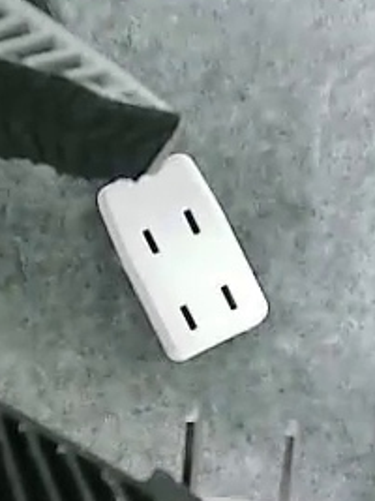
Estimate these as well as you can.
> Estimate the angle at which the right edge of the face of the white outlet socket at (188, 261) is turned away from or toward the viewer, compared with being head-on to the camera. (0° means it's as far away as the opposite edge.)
away by 3°
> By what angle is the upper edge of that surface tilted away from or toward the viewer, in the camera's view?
away by 9°
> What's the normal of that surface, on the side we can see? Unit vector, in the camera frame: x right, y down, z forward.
(0.04, -0.17, -0.98)
